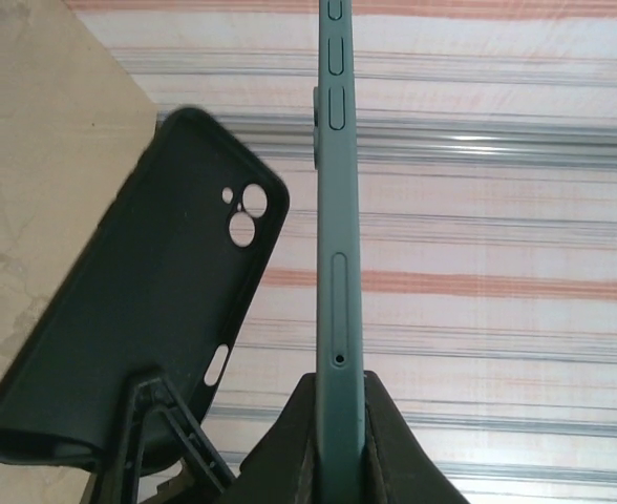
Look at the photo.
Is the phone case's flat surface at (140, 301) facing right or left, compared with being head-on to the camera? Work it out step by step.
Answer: Normal (right, down, forward): (0.73, 0.01, -0.68)
Result: right
